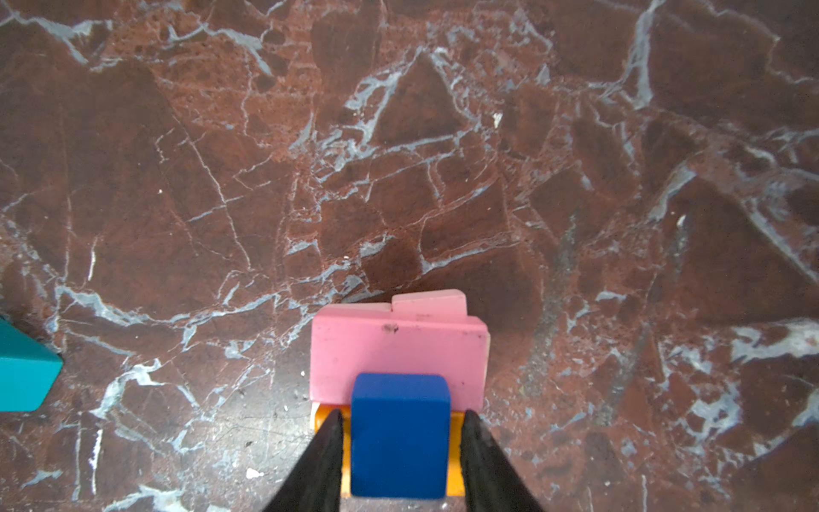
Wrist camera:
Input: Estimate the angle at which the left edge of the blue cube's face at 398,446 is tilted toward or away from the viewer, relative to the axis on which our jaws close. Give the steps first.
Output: Normal (right, down, forward): [0.05, 0.05, -1.00]
Line between the fingertips: [1.00, 0.00, 0.04]
Result: 0 degrees
